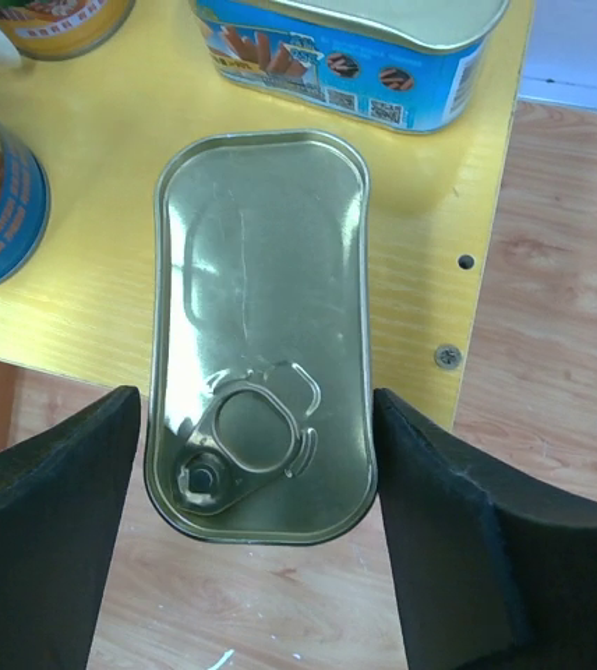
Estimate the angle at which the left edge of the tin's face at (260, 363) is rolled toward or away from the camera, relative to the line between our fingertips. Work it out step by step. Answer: Normal (right, down, forward): [-0.02, -0.23, -0.97]
Line between the fingertips: [1.00, 0.00, 0.04]
Result: 4° away from the camera
